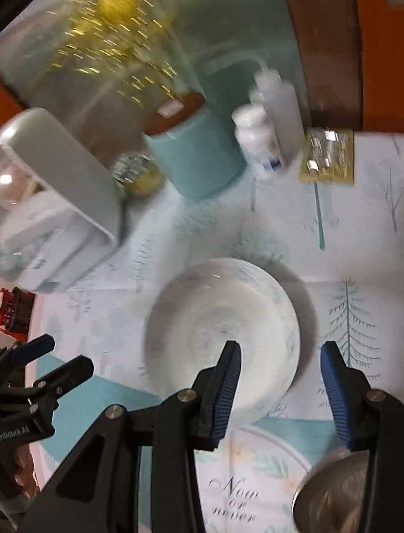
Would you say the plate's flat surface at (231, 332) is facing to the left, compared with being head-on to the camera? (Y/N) Y
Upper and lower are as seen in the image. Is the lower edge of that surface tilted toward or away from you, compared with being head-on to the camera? Toward me.
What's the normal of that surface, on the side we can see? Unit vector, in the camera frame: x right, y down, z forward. (-0.47, -0.38, -0.80)
